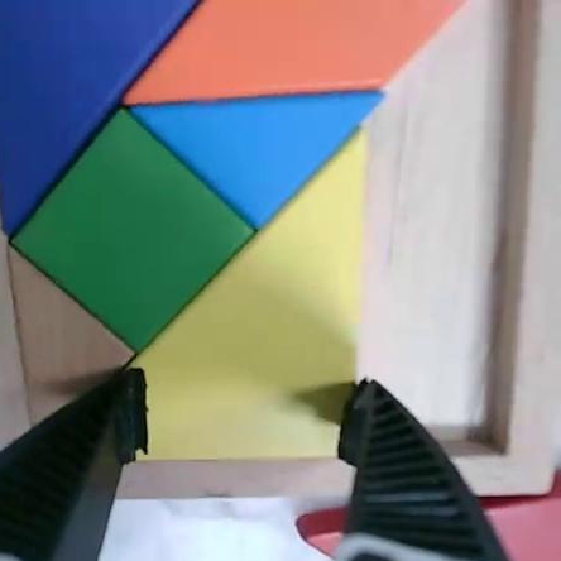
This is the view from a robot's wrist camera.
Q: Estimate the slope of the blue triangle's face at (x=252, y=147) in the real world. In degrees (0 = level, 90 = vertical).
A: 1°
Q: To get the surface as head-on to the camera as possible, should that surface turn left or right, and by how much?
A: turn it left by 5°
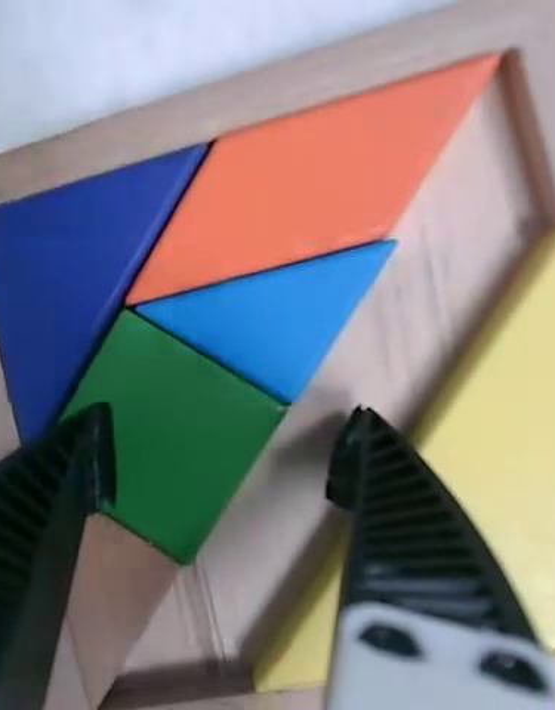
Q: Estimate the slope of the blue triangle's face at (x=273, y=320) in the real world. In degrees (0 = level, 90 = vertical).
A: 2°
